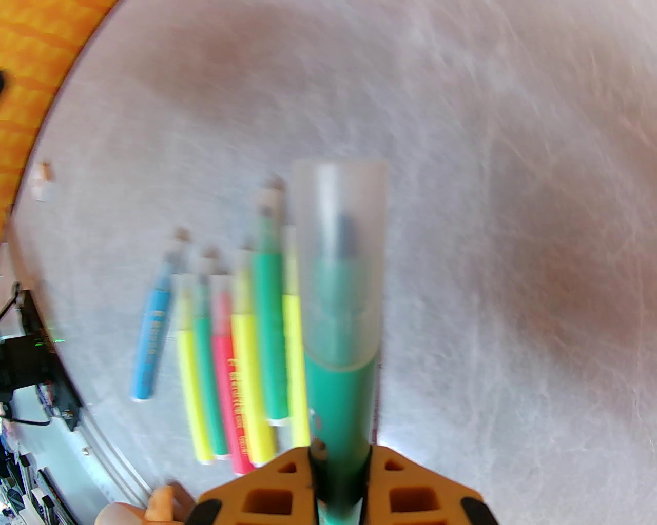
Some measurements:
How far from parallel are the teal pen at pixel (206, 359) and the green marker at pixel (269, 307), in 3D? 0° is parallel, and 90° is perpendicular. 1°
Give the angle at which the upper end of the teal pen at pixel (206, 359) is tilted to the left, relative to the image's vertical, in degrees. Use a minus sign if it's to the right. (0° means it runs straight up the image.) 5
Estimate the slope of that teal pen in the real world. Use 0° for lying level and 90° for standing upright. 4°
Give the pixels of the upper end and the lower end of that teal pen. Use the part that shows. (201, 257) and (219, 458)
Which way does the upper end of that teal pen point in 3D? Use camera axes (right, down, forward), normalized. x=-0.06, y=-0.99, z=0.14
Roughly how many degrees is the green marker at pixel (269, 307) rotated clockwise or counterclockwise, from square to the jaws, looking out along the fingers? 3° counterclockwise
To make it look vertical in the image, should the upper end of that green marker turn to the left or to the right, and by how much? turn it 2° to the right
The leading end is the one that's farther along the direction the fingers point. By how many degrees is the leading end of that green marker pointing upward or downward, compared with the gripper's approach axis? 57° upward
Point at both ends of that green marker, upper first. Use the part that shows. (267, 187) and (277, 425)
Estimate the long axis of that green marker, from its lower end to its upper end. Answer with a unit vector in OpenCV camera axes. x=-0.05, y=-0.99, z=0.15
